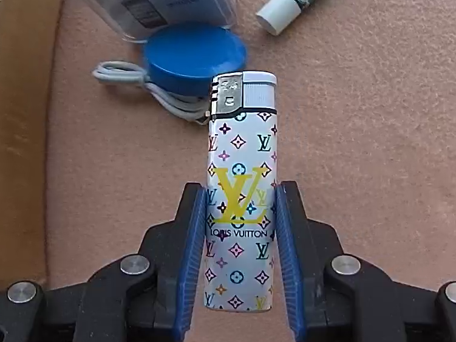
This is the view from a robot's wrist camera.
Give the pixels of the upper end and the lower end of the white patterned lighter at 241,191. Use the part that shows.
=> 245,71 and 237,311
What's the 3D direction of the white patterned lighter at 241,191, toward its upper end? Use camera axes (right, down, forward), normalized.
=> (0.04, -0.99, 0.10)
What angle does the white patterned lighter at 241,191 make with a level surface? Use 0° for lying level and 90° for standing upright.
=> 1 degree
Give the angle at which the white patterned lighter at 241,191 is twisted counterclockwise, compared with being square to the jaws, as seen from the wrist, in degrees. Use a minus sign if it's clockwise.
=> -2
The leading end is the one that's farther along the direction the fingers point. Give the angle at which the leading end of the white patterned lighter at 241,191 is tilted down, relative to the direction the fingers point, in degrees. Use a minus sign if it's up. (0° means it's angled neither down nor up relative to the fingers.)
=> -58
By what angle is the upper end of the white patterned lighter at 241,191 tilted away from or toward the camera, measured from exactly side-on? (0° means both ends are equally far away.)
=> away by 3 degrees
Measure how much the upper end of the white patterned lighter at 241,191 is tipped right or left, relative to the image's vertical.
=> right by 2 degrees
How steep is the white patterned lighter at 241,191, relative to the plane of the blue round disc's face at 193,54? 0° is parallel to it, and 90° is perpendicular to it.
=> 31 degrees
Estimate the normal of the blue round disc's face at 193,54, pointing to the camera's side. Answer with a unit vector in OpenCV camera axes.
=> (0.10, -0.60, -0.80)
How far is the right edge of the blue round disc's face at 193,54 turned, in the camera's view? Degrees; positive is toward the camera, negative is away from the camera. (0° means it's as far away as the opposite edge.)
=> -5
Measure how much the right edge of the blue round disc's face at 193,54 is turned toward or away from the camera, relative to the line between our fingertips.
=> away by 7 degrees
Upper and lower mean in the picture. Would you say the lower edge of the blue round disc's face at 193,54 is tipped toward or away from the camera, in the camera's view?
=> toward
